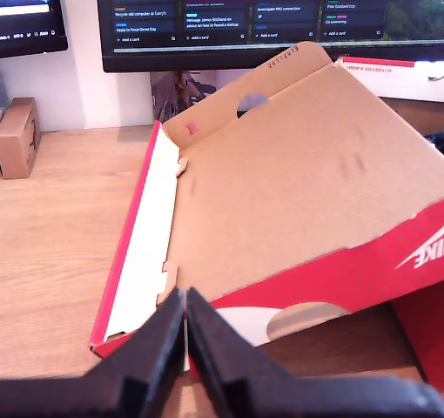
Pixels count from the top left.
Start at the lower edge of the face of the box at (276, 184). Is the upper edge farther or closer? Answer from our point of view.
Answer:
Farther.
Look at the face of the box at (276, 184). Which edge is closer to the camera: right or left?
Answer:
The right edge.
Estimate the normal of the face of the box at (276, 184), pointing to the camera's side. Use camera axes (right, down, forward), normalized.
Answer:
[-0.51, -0.72, -0.47]
